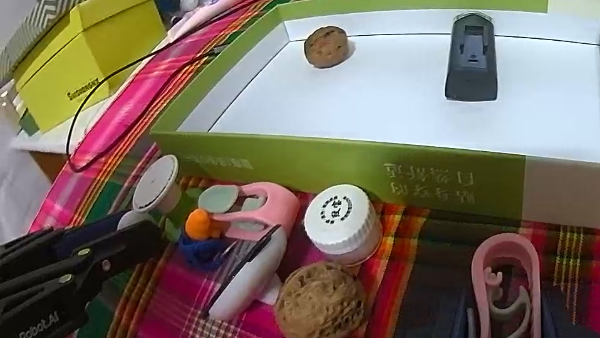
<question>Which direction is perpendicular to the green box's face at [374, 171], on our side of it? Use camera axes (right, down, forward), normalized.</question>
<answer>[-0.46, 0.73, -0.51]</answer>
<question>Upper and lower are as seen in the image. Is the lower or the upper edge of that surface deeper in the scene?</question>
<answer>Lower</answer>
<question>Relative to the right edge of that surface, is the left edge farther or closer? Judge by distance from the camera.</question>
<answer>Farther</answer>
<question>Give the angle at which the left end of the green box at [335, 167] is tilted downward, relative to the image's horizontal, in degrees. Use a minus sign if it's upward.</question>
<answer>-6</answer>
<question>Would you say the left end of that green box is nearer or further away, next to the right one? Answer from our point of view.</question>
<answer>Further away</answer>
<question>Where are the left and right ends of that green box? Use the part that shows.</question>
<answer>[148, 148] and [526, 189]</answer>
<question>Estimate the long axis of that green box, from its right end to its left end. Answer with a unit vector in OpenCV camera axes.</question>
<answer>[-0.80, -0.09, 0.59]</answer>
